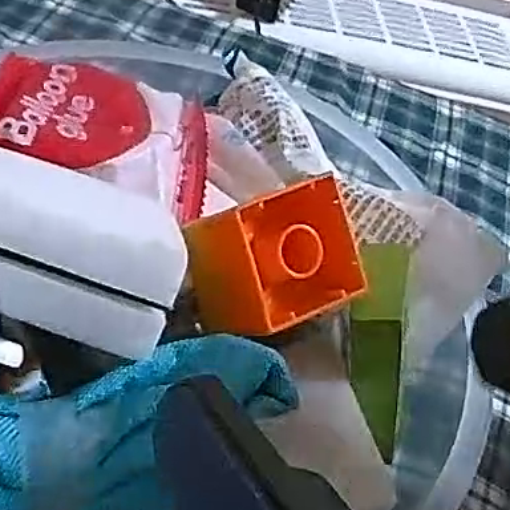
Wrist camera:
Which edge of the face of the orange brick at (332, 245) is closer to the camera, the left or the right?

Left

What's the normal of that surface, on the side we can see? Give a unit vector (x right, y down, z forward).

[0.38, -0.04, -0.92]

